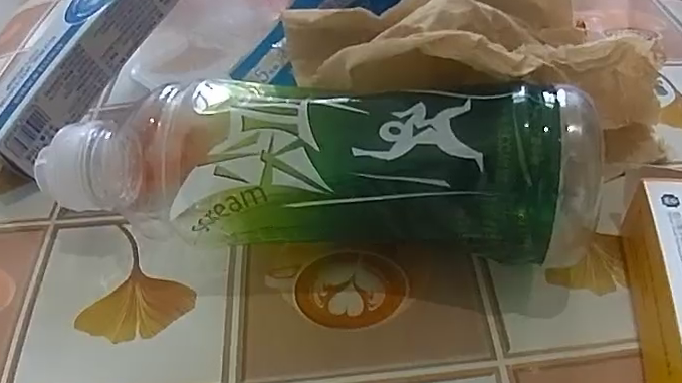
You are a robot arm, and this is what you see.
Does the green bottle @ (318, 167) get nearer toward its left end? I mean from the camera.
nope

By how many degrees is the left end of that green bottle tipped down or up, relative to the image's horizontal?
up by 2 degrees

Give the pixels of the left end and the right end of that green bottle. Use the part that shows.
(35, 168) and (601, 185)

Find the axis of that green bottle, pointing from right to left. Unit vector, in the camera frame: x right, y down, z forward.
[-0.97, -0.04, 0.22]

